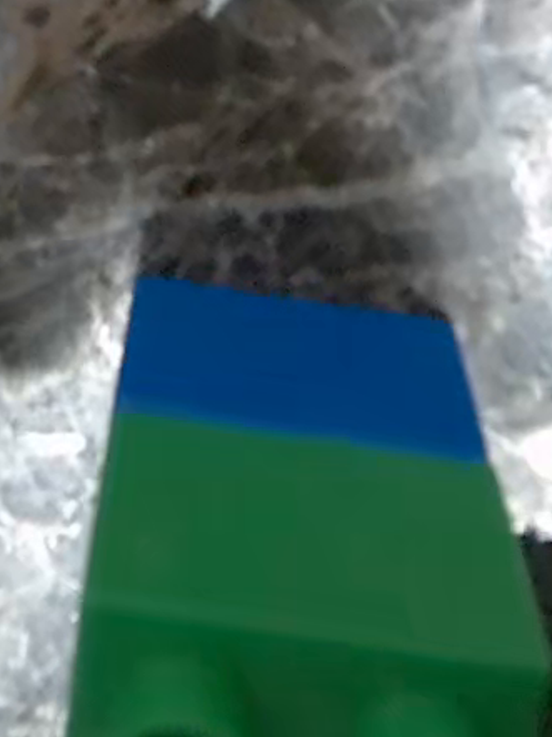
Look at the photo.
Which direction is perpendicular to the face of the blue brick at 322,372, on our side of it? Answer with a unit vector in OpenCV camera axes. x=0.15, y=-0.81, z=-0.57
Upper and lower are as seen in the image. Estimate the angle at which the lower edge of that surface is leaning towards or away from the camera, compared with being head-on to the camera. 55 degrees towards the camera
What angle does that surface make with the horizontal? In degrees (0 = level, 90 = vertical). 89 degrees
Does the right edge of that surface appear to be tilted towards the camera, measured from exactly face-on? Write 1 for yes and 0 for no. 0
